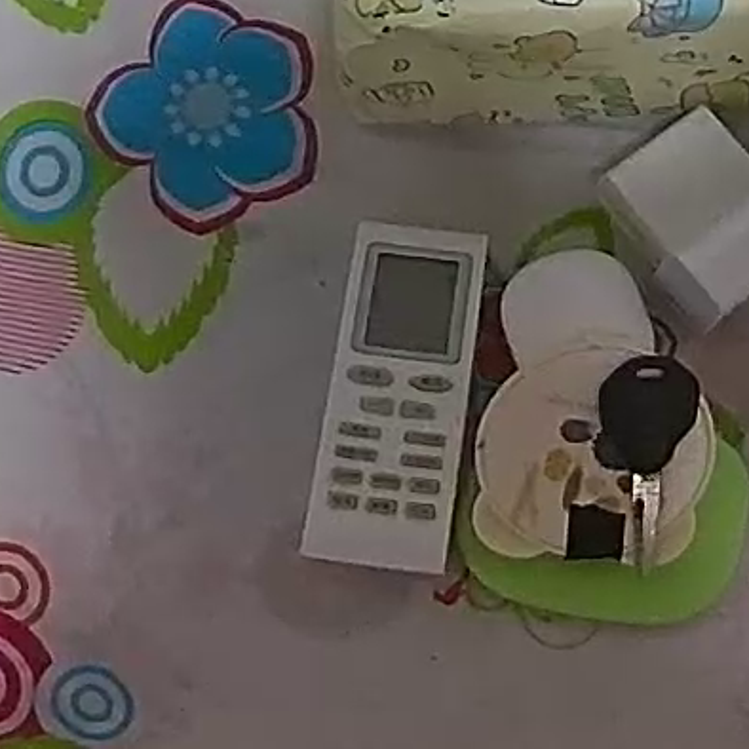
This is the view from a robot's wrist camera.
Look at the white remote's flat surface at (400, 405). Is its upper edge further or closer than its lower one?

Further.

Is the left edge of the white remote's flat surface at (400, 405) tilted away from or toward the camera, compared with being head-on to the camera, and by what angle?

Away by 1°.

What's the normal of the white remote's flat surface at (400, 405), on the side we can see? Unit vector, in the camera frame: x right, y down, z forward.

x=-0.03, y=-0.18, z=-0.98

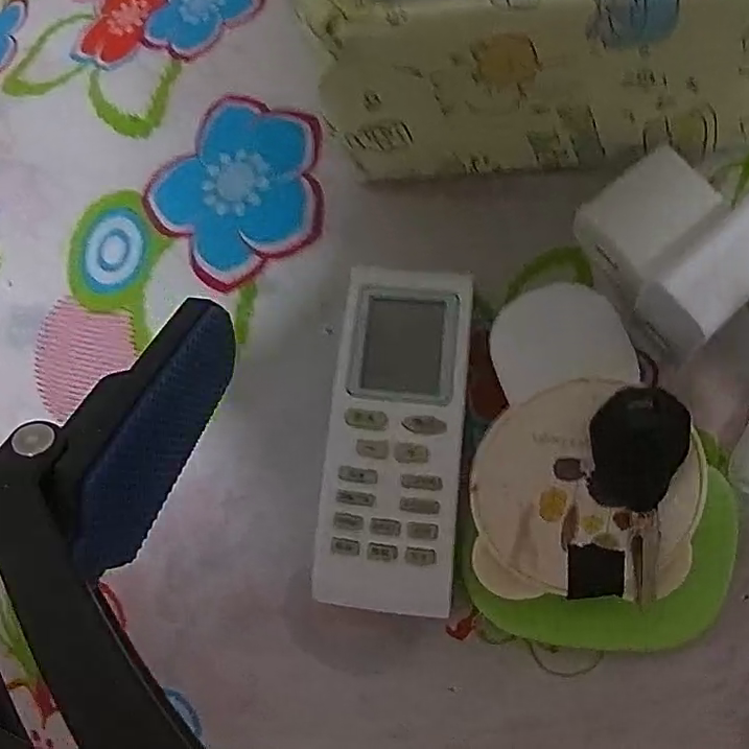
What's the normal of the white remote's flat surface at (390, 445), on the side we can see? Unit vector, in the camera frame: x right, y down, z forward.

x=-0.18, y=-0.23, z=-0.96

